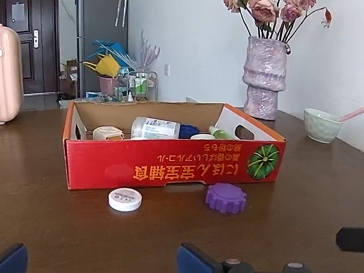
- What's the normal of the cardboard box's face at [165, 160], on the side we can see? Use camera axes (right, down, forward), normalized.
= (0.32, 0.38, -0.87)
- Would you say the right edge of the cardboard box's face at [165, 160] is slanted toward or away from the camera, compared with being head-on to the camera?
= Away
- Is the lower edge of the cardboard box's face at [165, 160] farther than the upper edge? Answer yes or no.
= Yes
